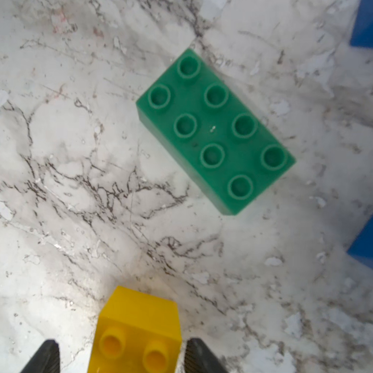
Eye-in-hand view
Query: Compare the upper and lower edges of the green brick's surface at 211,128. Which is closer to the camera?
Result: lower
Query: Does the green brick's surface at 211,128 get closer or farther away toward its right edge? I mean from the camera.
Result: farther away
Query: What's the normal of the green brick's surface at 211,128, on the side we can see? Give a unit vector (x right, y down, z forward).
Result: x=0.10, y=-0.11, z=-0.99
